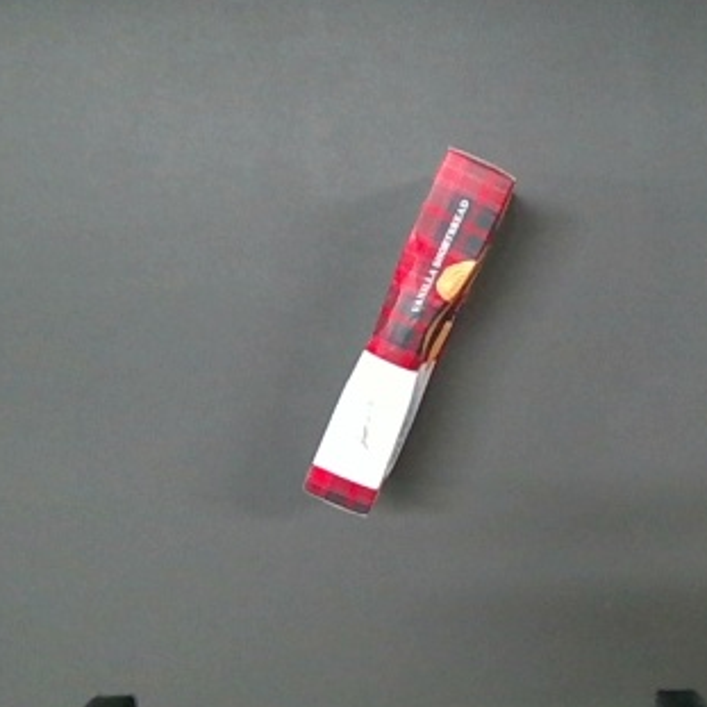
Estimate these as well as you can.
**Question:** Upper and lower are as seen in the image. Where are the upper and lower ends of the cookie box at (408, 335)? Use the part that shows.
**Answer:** (486, 162) and (333, 505)

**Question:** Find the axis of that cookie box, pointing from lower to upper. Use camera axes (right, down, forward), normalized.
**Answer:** x=0.39, y=-0.90, z=-0.18

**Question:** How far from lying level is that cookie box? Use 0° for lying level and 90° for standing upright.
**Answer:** 3 degrees

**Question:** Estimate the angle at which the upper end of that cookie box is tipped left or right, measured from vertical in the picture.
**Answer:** right by 24 degrees

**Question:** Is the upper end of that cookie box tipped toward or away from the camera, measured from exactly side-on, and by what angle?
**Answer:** toward by 8 degrees

